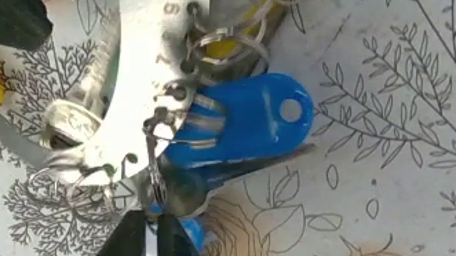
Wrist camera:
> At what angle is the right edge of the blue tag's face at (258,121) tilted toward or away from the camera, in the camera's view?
Toward by 11°
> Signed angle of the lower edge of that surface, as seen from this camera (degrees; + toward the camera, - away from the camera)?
-1
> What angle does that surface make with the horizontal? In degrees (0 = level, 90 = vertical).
14°
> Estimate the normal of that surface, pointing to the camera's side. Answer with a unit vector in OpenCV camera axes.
(-0.24, 0.04, -0.97)
